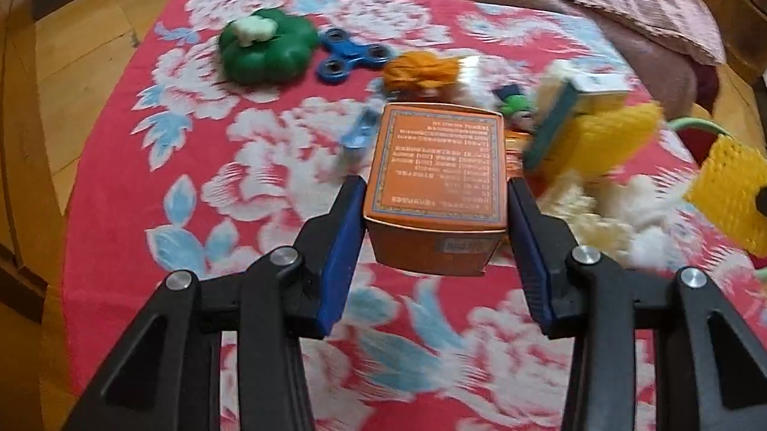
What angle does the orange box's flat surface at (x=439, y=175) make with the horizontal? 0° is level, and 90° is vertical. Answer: 10°
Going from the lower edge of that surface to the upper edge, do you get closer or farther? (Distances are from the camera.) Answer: farther
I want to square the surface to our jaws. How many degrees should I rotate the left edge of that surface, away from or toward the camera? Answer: turn it away from the camera by 5°
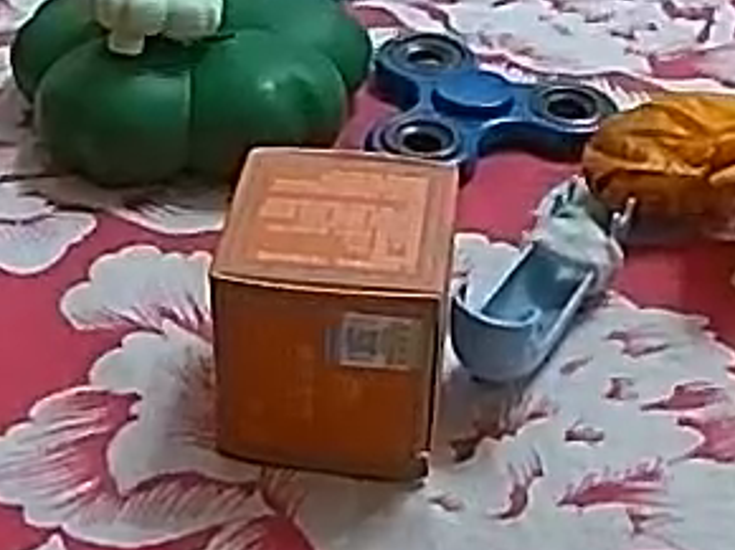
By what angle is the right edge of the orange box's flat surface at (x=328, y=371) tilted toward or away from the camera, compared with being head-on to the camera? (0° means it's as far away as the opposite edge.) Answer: toward by 10°
